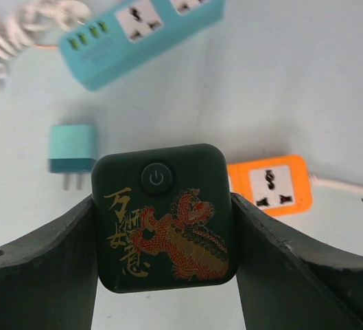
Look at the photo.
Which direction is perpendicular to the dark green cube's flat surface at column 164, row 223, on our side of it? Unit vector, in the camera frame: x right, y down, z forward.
x=-0.01, y=-0.22, z=-0.98
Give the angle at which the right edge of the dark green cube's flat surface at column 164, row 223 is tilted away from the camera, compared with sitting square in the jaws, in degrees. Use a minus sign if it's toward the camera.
-3
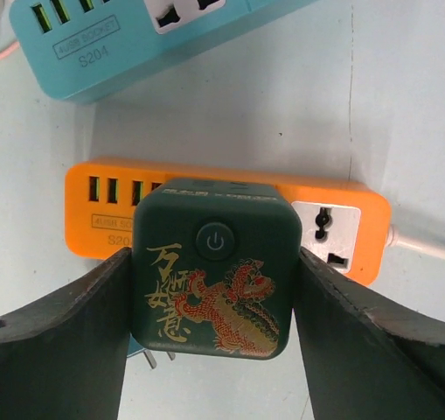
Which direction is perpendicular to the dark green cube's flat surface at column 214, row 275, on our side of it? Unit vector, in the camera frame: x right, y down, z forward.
x=0.01, y=0.14, z=-0.99
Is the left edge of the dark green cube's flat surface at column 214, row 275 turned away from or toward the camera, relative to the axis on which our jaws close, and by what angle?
Away by 1°.
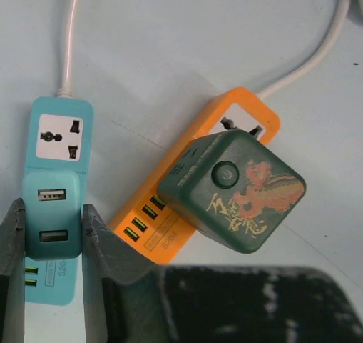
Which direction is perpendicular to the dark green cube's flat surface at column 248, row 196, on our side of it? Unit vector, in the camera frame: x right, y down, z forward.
x=0.31, y=0.00, z=-0.95
